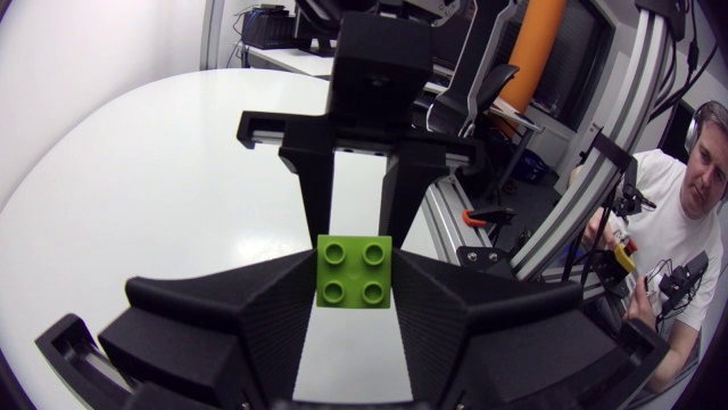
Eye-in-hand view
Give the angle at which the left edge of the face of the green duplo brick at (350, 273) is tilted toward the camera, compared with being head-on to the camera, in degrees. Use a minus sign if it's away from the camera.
1

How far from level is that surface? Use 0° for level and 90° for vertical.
38 degrees

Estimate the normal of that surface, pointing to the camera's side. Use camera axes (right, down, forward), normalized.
x=0.06, y=-0.20, z=-0.98

